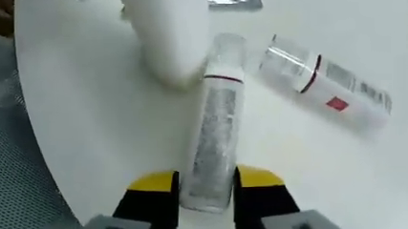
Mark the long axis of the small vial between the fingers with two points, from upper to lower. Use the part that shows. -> (233, 34) and (200, 210)
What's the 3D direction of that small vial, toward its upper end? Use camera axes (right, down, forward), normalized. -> (0.20, -0.91, 0.36)
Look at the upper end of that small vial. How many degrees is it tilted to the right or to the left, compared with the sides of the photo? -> To the right by 10°.
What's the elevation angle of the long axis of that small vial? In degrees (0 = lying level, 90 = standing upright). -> 3°.
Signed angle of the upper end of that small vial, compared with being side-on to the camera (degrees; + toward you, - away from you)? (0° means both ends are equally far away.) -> -24
